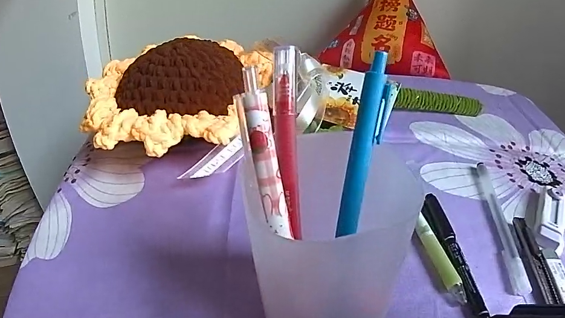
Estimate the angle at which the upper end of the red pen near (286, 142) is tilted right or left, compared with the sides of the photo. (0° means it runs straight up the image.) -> 4° left
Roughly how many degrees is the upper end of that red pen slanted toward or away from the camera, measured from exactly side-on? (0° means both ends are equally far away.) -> 4° toward the camera
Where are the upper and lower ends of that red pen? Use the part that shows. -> (283, 45) and (295, 238)
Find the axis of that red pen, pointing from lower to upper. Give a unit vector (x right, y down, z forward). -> x=-0.09, y=-0.99, z=-0.11
